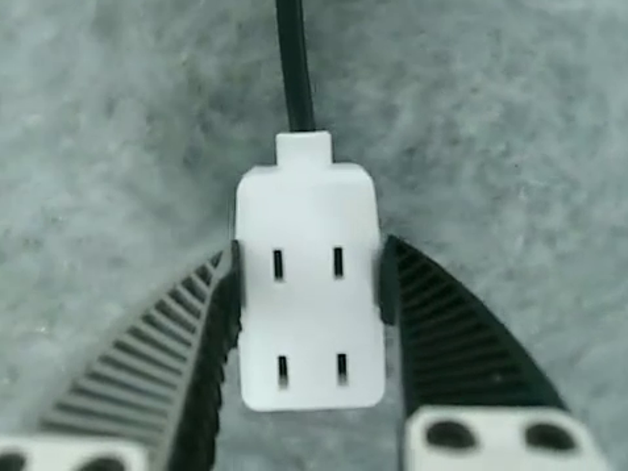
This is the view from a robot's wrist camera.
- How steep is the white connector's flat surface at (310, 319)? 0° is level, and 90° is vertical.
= 3 degrees.
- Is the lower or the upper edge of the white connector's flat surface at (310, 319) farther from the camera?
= The lower edge.
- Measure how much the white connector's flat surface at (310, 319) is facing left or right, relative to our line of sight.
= 1 degree left.
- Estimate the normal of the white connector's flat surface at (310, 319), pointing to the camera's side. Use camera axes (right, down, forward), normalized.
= x=0.00, y=0.21, z=-0.98
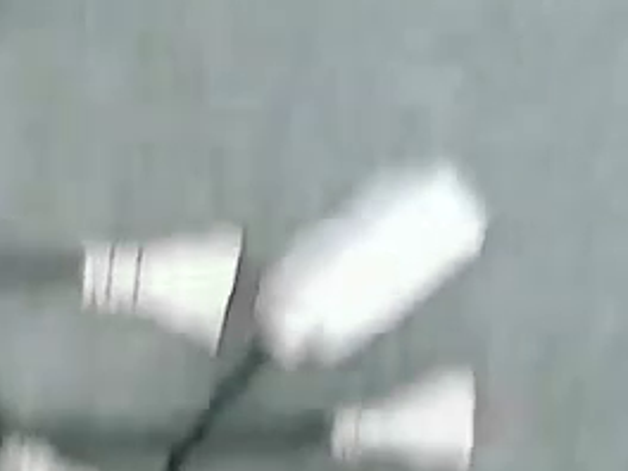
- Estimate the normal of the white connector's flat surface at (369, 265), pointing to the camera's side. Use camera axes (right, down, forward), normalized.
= x=0.53, y=0.06, z=-0.85
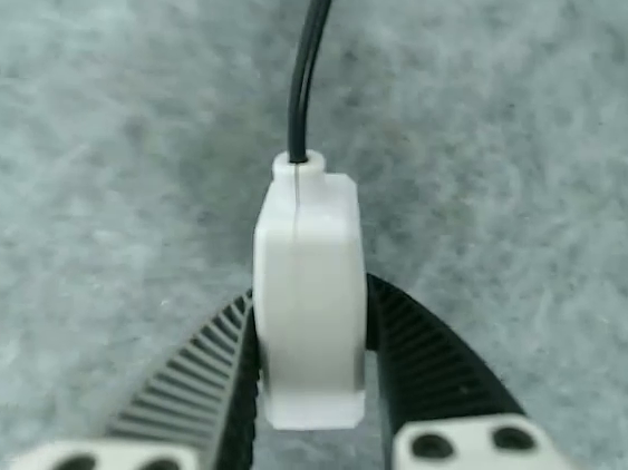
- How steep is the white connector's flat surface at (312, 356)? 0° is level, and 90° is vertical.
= 12 degrees.
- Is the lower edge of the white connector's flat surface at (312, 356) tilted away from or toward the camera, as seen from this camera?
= Away from the camera.
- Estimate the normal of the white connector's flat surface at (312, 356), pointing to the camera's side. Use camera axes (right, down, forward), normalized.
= x=-0.04, y=0.32, z=-0.95
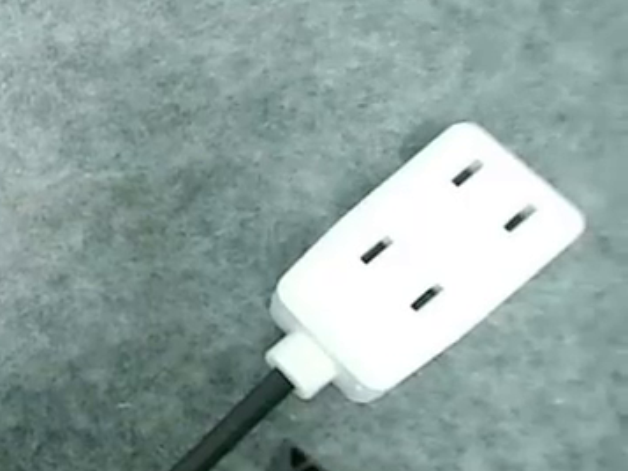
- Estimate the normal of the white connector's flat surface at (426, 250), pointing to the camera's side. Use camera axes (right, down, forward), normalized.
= x=0.09, y=-0.36, z=-0.93
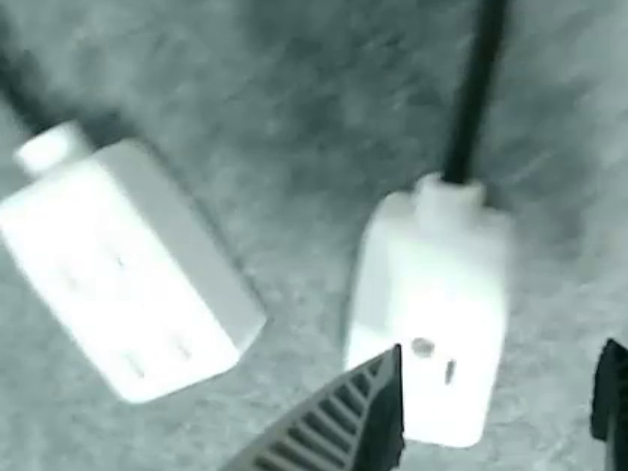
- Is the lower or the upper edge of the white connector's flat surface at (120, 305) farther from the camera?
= The lower edge.
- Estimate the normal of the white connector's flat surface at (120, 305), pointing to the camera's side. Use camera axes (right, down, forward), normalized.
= x=-0.22, y=0.37, z=-0.90
